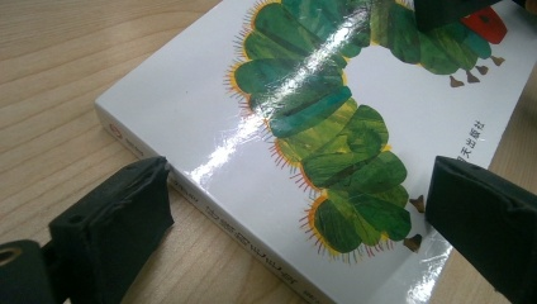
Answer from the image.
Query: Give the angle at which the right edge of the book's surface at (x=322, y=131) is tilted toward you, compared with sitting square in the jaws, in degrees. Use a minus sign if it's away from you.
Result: -11
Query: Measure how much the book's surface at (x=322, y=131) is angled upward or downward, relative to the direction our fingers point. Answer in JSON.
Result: {"direction": "up", "degrees": 41}
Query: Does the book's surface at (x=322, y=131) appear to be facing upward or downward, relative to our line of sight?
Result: Up
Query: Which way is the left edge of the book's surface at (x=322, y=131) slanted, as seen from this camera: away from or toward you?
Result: Toward
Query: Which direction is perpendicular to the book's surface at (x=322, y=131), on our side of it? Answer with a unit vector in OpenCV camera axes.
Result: [0.19, -0.37, -0.91]
